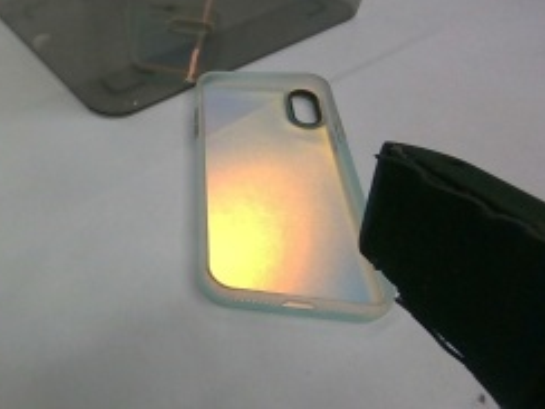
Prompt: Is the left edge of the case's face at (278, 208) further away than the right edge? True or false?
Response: false

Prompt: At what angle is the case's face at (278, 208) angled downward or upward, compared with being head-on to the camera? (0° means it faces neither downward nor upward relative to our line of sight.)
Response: 40 degrees upward

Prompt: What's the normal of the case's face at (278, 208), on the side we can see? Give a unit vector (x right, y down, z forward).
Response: (0.23, -0.63, -0.74)

